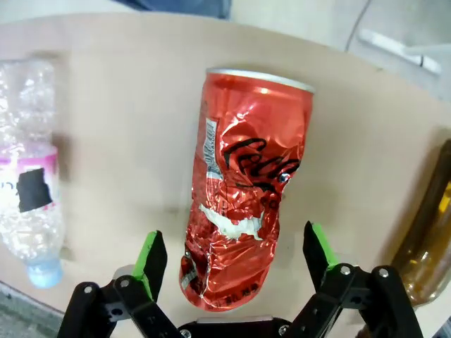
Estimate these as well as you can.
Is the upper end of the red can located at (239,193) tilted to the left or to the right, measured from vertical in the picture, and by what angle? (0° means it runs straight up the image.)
Right by 10°.
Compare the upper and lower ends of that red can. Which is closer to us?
Upper.
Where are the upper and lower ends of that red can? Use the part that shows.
(260,72) and (216,312)
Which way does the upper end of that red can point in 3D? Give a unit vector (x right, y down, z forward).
x=0.15, y=-0.95, z=-0.26
